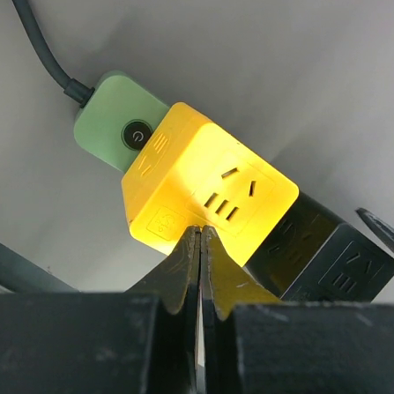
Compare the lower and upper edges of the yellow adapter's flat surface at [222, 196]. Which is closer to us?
upper
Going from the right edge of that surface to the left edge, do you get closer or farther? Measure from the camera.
closer
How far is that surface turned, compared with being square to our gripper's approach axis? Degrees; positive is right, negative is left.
17
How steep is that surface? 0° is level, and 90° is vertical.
1°
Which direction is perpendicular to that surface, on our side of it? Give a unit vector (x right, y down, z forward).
[0.23, 0.39, -0.89]
